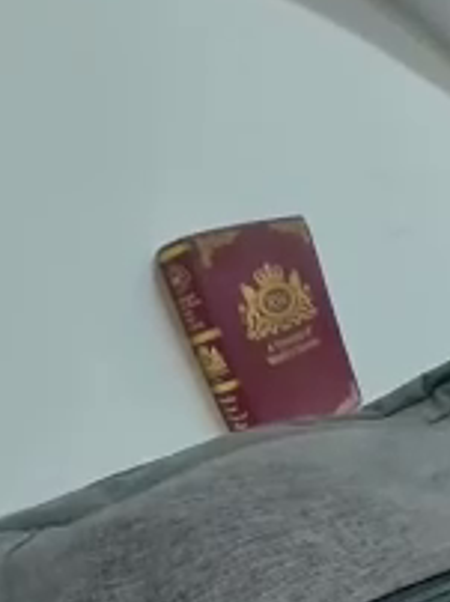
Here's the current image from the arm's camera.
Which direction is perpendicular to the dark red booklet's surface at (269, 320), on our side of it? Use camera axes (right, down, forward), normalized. x=0.54, y=-0.24, z=-0.81
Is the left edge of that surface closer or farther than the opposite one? closer
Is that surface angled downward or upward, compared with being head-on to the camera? up
